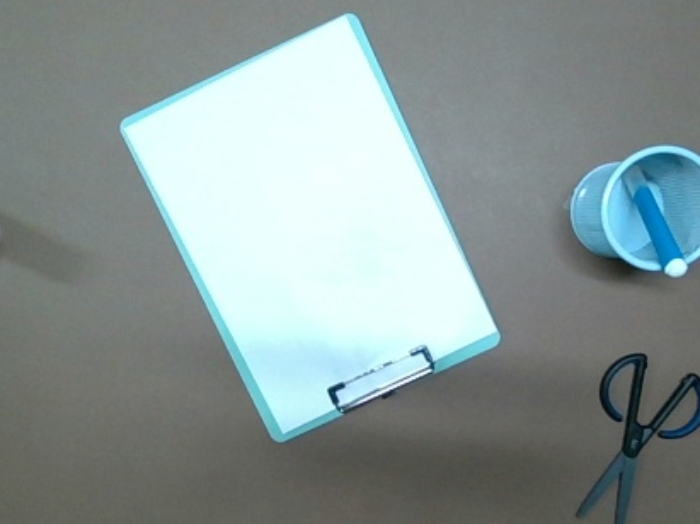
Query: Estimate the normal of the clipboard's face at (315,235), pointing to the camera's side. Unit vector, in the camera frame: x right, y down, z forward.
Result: [-0.09, 0.03, -1.00]
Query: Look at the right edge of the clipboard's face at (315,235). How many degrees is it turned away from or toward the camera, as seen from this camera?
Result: toward by 8°
